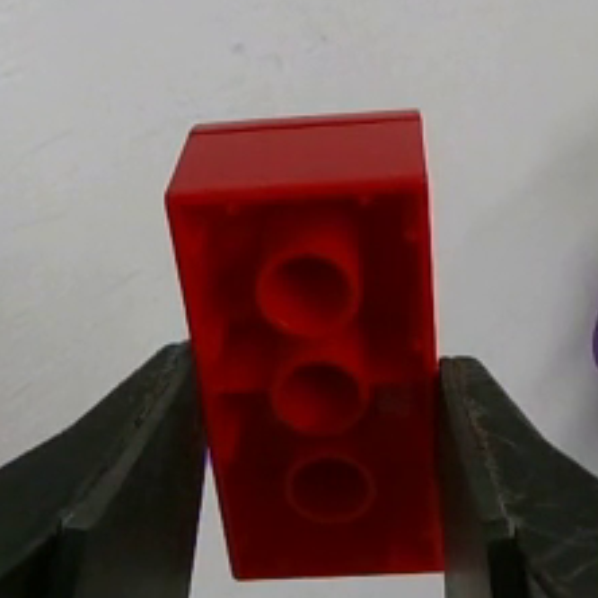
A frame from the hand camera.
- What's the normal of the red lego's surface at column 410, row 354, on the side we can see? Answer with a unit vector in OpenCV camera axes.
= (-0.03, 0.48, -0.88)
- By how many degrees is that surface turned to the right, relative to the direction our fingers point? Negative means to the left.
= 2
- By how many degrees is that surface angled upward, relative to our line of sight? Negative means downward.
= -32
